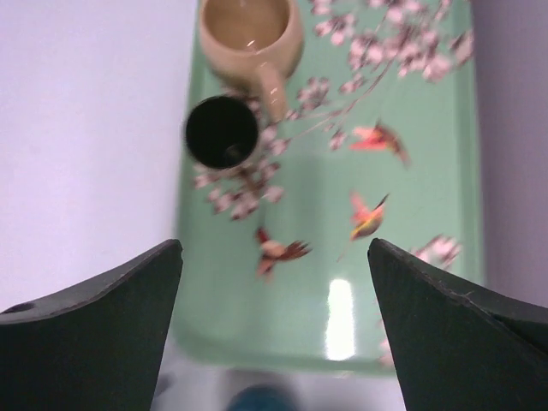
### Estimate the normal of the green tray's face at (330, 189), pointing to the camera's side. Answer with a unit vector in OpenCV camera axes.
x=-0.07, y=-0.16, z=-0.99

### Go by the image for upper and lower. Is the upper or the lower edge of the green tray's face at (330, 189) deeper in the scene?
upper

